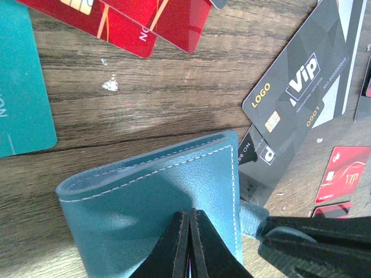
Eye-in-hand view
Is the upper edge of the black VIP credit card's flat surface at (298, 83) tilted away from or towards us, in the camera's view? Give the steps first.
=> Normal (right, down, forward): x=0.52, y=0.30, z=-0.80
Result: Towards.
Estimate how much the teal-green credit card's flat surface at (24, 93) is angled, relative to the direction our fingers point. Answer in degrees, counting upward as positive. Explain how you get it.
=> Normal (right, down, forward): x=0.54, y=0.30, z=-0.79
Fingers: x=0.01, y=-0.41, z=0.91
Result: 3
